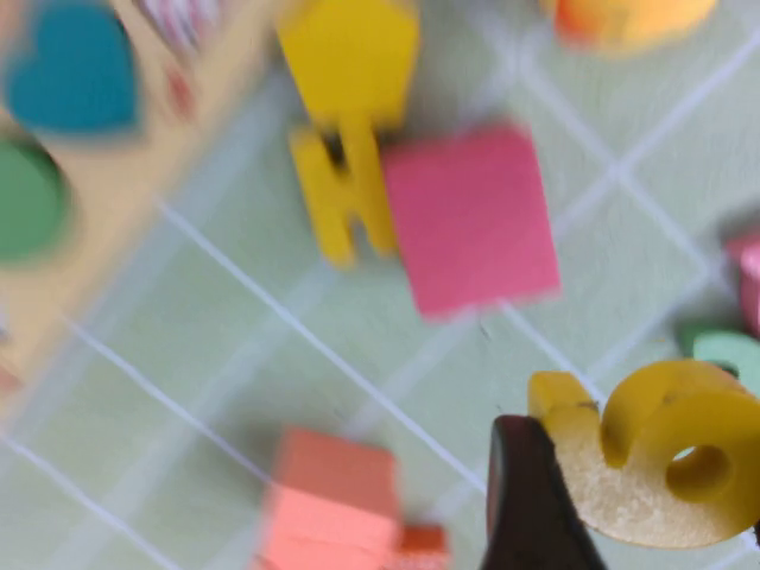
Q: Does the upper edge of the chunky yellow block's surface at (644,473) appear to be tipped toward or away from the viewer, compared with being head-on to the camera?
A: toward the viewer
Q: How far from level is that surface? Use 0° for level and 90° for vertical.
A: 7 degrees
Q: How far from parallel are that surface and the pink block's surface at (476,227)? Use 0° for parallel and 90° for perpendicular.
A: 5 degrees
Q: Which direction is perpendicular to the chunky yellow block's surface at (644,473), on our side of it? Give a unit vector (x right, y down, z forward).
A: [-0.02, 0.21, -0.98]
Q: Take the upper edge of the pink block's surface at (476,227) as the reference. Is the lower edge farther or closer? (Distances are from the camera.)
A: farther
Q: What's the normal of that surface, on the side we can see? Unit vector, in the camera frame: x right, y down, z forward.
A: [-0.06, 0.28, -0.96]
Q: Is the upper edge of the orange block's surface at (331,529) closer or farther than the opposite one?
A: closer
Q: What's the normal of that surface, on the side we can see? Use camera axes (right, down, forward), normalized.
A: [-0.01, 0.30, -0.95]
